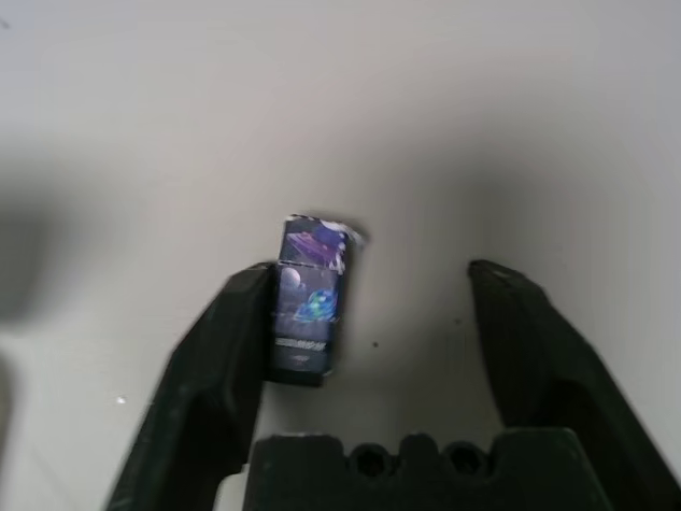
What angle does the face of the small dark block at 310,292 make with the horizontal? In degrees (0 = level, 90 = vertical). 2 degrees
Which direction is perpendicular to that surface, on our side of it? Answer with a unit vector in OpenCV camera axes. x=0.03, y=-0.13, z=-0.99
